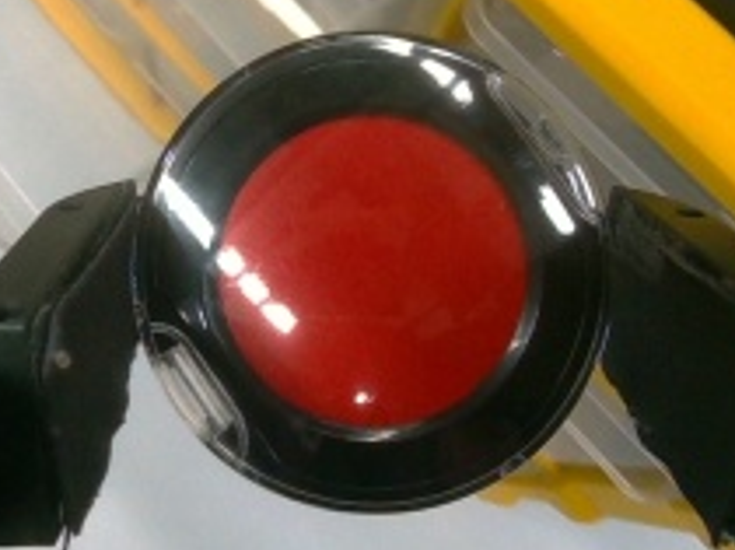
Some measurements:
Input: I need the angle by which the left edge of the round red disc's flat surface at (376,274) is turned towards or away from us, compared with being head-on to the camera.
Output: 6 degrees towards us.
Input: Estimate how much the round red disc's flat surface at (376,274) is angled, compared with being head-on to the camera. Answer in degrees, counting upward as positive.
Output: 1
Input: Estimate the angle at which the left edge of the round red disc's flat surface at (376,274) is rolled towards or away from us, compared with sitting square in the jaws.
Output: 1 degree away from us.
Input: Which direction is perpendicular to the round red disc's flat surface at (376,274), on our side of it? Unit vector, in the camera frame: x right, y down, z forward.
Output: [0.09, -0.01, -1.00]
